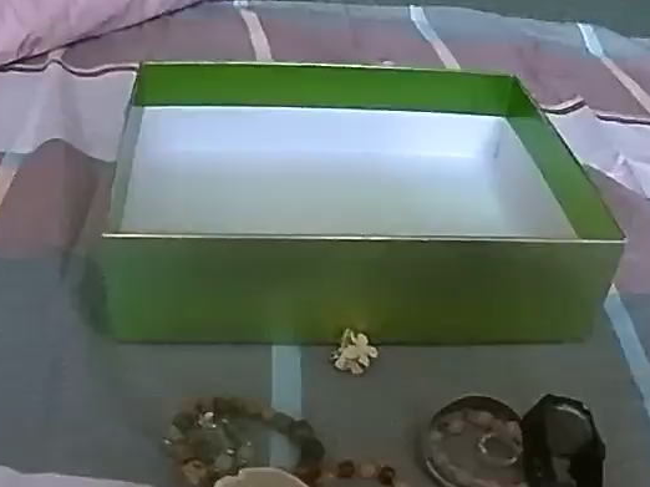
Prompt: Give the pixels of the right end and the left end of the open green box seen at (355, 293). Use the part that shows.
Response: (621, 295) and (86, 290)

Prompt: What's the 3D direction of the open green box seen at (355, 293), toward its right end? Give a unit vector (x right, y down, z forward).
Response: (0.99, 0.01, 0.15)

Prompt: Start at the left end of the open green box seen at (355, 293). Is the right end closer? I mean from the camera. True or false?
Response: False.

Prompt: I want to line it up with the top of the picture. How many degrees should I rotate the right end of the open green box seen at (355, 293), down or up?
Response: 0 degrees.

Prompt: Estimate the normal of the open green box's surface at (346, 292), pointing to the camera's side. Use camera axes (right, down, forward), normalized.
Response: (0.11, 0.62, -0.78)

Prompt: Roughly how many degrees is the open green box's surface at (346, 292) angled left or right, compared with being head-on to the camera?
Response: 10 degrees right.

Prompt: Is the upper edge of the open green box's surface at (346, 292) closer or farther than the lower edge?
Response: Closer.

